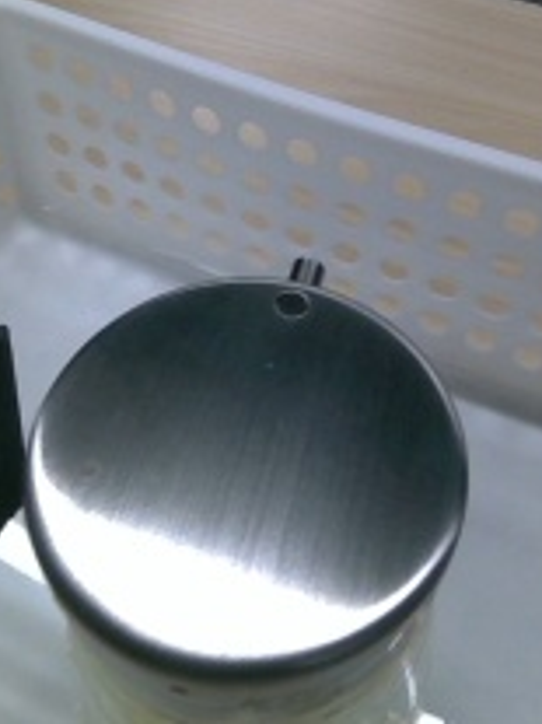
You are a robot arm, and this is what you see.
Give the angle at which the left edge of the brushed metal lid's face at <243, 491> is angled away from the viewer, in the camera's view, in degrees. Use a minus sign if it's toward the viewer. 2
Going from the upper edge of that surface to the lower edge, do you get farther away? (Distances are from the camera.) No
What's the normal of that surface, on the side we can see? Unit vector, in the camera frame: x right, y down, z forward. [0.00, -0.57, -0.82]
